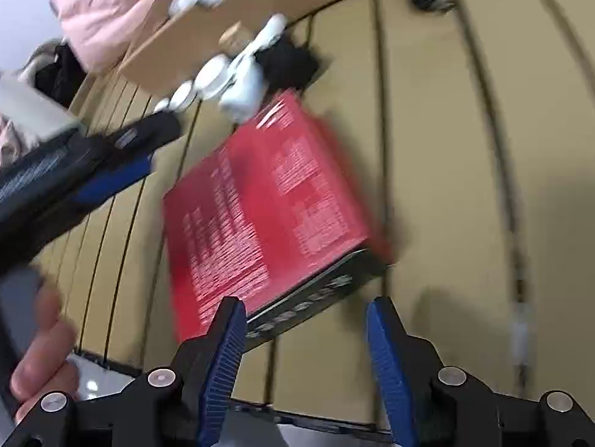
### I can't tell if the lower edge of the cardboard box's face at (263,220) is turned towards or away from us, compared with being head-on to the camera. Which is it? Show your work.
Normal (right, down, forward): x=-0.53, y=-0.36, z=-0.77
Result: Towards us.

